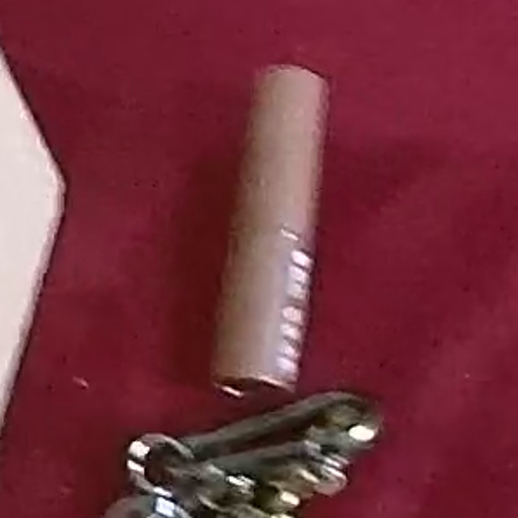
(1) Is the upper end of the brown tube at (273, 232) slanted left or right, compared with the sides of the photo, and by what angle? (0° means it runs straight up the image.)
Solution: 7 degrees right.
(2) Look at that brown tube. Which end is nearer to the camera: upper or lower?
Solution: The lower end.
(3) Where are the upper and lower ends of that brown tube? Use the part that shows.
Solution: (293, 67) and (253, 396)
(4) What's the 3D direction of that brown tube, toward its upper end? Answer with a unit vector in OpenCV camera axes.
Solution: (0.12, -0.93, 0.33)
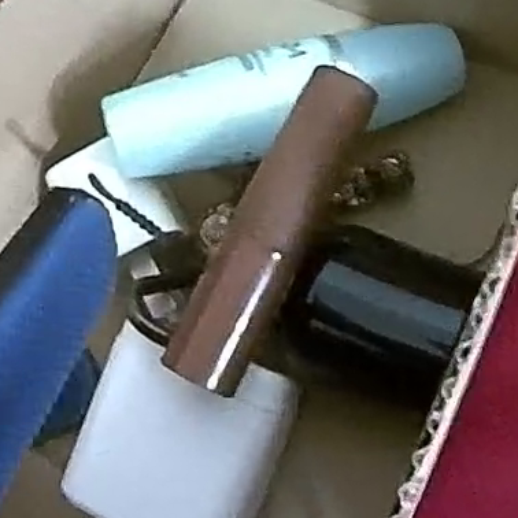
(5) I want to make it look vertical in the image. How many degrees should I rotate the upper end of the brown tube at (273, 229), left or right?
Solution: Turn it 26 degrees left.
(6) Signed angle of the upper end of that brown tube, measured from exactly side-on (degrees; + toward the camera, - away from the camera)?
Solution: -5
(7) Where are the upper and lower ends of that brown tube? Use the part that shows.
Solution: (351, 74) and (197, 384)
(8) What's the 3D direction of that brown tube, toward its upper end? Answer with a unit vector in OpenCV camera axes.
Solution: (0.45, -0.89, 0.05)
